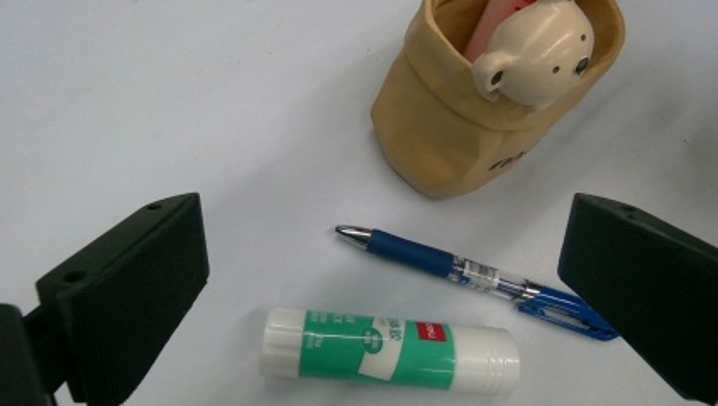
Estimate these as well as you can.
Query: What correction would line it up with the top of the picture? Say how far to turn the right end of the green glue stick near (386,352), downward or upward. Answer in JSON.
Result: {"turn": "up", "degrees": 6}
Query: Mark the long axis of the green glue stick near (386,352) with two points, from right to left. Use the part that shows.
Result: (518,365) and (263,339)
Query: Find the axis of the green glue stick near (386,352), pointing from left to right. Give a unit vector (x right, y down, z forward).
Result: x=0.99, y=0.13, z=0.06
